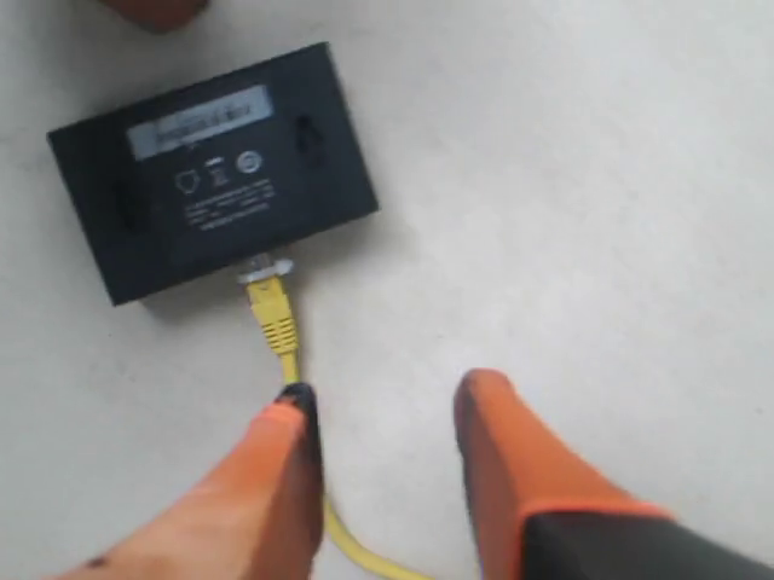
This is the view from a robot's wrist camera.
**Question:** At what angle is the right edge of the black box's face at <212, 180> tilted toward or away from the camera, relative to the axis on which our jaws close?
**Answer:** Away from the camera by 4 deg

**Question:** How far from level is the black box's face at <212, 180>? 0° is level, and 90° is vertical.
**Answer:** 3 deg

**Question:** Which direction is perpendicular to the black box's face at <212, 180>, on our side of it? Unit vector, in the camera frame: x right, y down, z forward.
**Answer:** [0.08, 0.05, -1.00]

